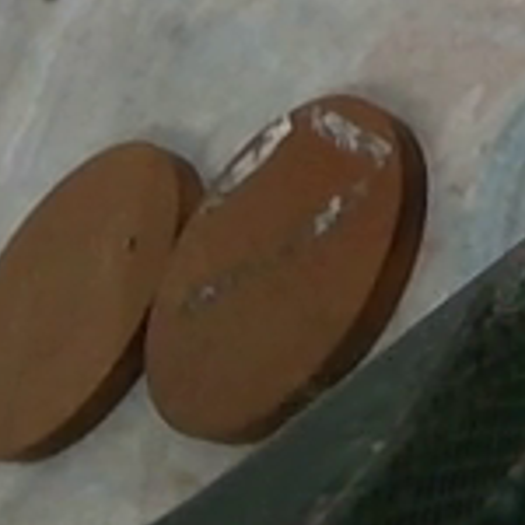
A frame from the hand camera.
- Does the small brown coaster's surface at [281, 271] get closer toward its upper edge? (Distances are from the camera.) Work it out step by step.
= Normal (right, down, forward): [-0.76, -0.33, -0.56]
Result: No
